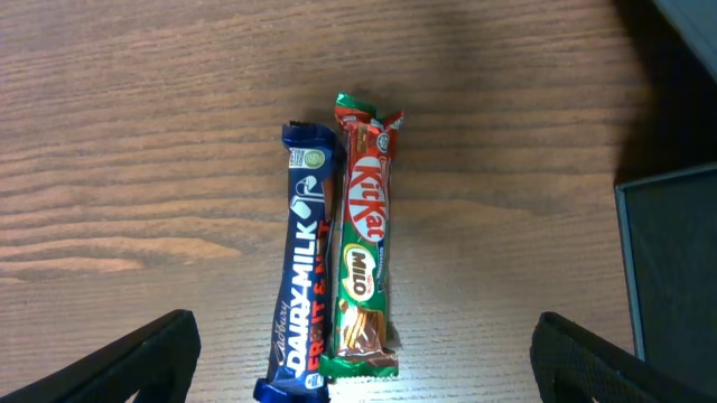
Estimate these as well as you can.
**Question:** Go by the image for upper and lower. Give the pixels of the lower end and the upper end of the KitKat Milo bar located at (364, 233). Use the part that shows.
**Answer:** (356, 378) and (372, 95)

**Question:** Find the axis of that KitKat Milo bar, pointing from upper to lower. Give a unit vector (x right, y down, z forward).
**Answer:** [-0.06, 1.00, -0.05]

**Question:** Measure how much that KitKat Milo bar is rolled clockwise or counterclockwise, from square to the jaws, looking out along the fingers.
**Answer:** Clockwise by 3 degrees.

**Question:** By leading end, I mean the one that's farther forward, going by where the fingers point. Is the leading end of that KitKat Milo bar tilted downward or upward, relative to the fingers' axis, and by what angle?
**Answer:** Upward by 61 degrees.

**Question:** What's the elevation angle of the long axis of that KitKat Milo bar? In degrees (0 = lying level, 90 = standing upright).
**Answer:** 1 degree.

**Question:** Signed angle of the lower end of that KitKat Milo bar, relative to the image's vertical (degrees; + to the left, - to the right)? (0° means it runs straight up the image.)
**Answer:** 3

